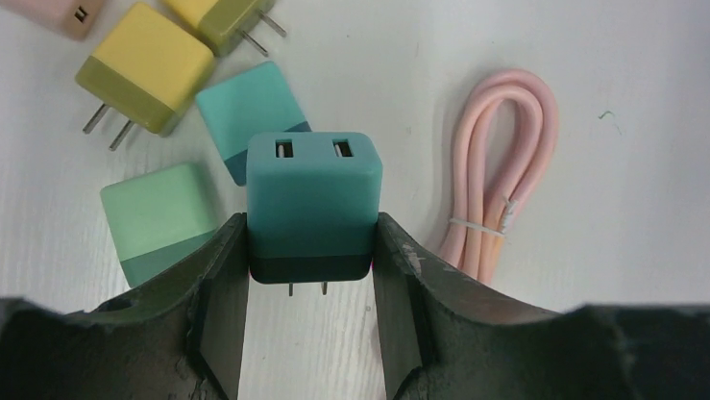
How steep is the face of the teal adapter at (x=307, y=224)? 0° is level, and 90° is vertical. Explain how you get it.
Normal (right, down, forward): (0.17, 0.50, -0.85)
Up: (0.27, 0.04, -0.96)
Result: 28°.
